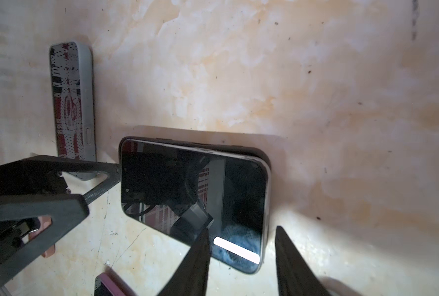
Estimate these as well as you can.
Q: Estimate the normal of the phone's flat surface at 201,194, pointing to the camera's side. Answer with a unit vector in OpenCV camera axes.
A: x=-0.51, y=0.11, z=-0.85
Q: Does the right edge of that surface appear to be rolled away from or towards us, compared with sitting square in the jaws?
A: towards
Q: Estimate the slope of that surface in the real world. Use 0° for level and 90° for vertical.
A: 1°
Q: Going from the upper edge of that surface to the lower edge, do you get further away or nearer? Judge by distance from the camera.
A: further away
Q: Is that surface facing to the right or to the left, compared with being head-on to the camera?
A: left
